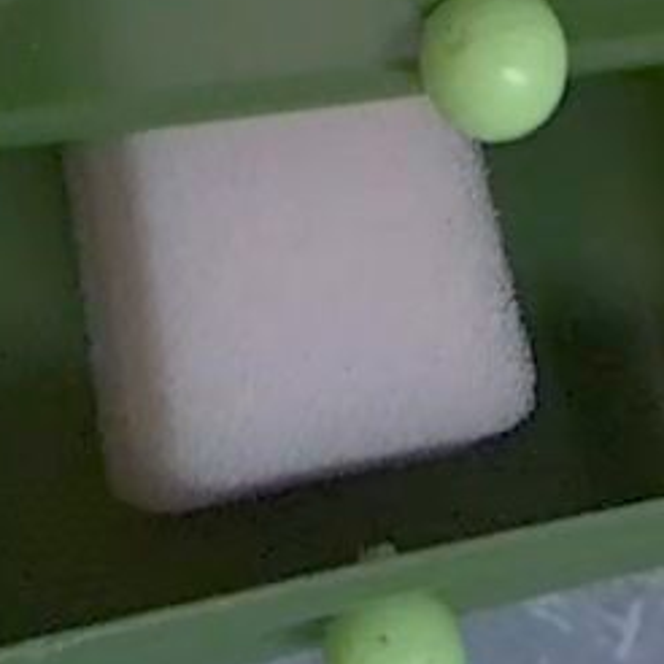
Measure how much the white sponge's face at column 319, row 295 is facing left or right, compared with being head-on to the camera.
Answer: 17 degrees right
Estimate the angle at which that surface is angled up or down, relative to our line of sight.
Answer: 7 degrees up
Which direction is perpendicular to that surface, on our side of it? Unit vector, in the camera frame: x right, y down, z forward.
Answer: x=0.30, y=-0.11, z=-0.95
